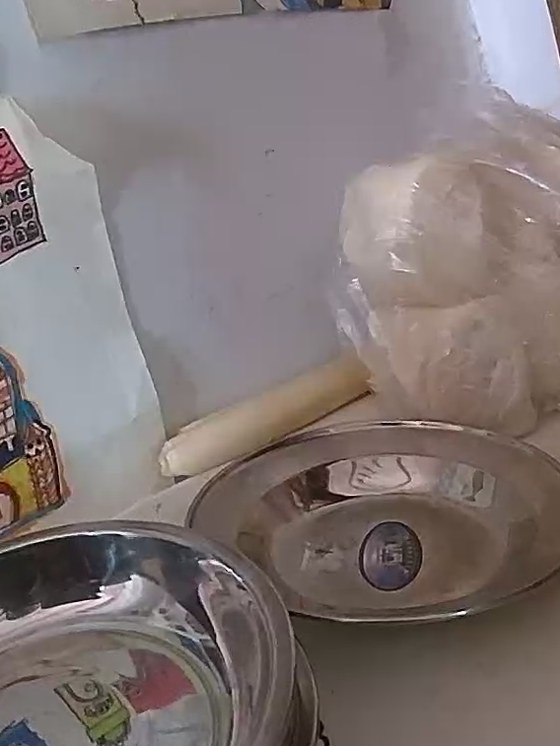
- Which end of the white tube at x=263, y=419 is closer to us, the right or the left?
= left
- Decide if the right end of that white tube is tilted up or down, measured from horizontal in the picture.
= up
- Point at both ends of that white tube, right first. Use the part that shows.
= x=369, y=372 and x=159, y=469
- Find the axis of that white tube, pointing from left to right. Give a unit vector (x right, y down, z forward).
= (0.83, -0.37, 0.42)
